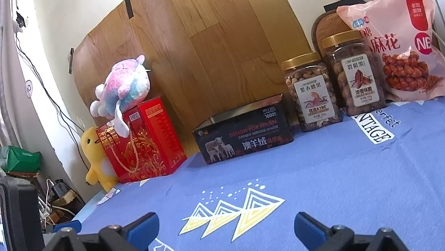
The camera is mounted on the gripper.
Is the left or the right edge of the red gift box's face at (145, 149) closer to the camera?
Right
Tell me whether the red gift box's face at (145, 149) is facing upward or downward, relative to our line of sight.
Down
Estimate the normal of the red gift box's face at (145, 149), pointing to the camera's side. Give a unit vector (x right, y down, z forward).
x=-0.30, y=0.27, z=-0.92
